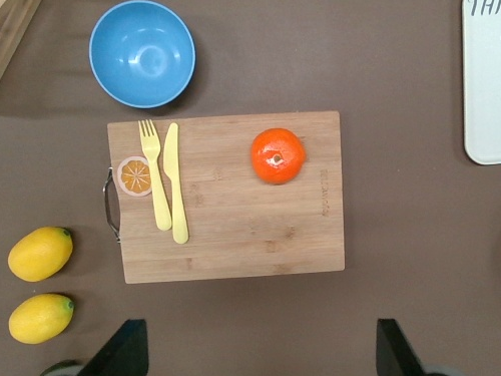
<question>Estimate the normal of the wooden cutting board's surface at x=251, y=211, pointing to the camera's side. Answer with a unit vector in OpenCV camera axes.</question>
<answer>[-0.05, 0.16, -0.99]</answer>
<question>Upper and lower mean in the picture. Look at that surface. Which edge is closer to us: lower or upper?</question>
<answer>The upper edge</answer>
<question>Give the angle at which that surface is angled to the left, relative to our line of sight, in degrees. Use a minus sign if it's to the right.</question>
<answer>3</answer>
